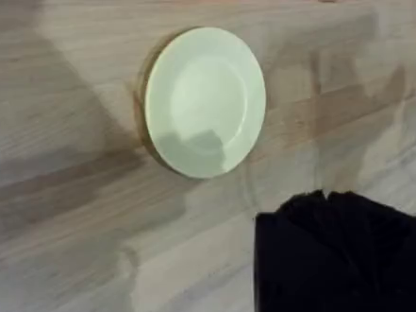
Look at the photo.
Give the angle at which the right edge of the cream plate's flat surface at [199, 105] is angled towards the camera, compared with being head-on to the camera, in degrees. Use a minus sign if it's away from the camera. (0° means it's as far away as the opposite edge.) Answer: -35
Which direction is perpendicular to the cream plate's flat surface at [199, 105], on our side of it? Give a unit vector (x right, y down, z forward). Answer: (0.59, 0.20, -0.78)
